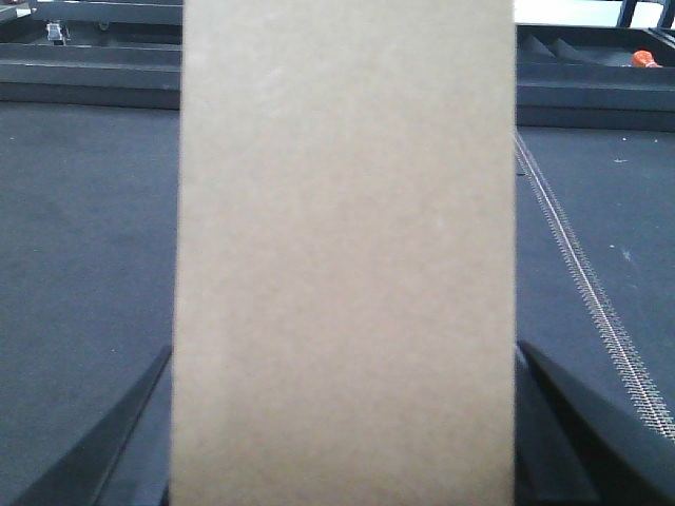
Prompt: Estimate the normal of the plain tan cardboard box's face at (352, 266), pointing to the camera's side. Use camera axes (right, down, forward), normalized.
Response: (-0.03, -0.01, -1.00)

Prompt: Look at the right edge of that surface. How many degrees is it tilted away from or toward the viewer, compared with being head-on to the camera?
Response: 0°

